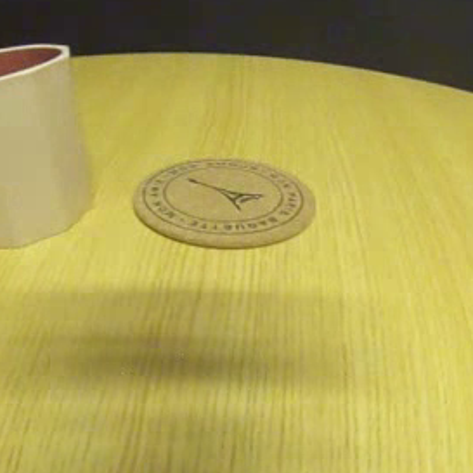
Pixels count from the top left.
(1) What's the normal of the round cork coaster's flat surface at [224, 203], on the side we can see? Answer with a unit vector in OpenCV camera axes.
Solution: x=0.04, y=-0.80, z=-0.59
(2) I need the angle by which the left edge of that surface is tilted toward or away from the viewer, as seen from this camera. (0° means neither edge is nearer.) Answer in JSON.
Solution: {"direction": "toward", "degrees": 2}
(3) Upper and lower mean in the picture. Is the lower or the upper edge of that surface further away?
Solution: upper
